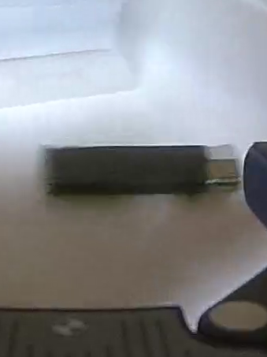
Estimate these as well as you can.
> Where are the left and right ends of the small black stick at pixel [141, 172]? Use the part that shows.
[42, 175] and [240, 165]
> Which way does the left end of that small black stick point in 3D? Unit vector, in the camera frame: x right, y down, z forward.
x=-0.96, y=0.04, z=-0.28
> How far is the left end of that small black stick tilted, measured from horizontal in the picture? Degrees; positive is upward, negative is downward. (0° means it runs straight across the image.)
-3
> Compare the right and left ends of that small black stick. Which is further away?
right
